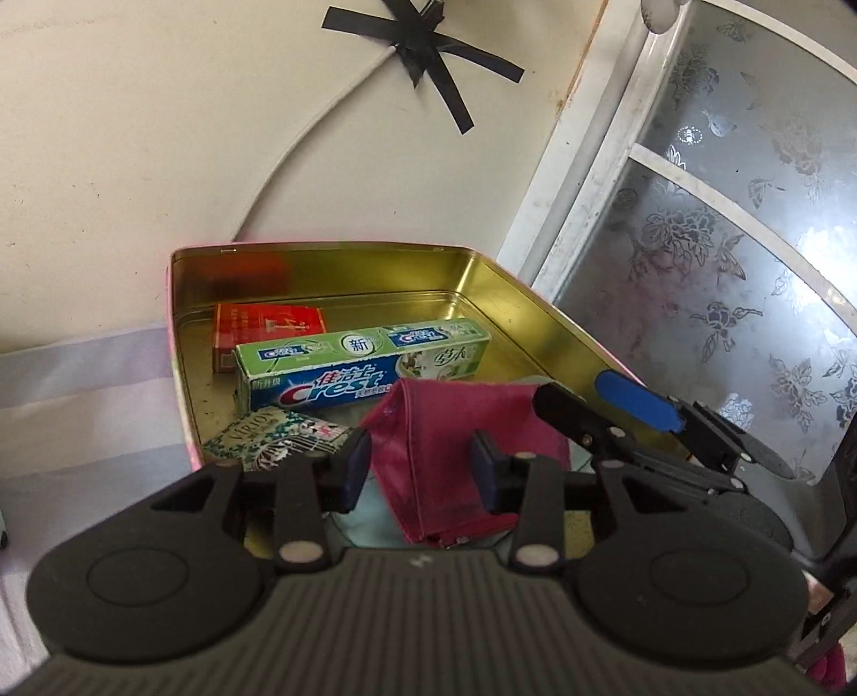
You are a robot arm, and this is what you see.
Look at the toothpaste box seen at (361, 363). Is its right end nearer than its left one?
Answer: Nope
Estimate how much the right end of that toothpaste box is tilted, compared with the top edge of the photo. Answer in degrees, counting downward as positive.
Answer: -10
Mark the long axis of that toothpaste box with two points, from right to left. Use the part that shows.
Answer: (490, 340) and (233, 385)
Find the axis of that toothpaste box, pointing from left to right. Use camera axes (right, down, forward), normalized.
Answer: (0.79, -0.14, 0.60)
